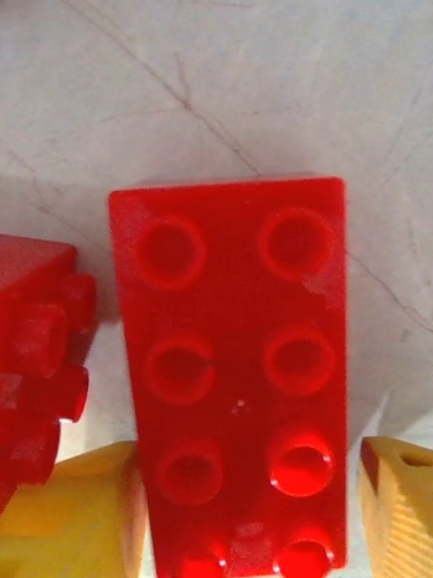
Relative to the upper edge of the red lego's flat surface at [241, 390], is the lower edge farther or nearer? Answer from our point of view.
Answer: farther
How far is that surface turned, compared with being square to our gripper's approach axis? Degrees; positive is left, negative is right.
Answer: -2
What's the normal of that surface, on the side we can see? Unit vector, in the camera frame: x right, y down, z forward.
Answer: (-0.04, 0.24, -0.97)
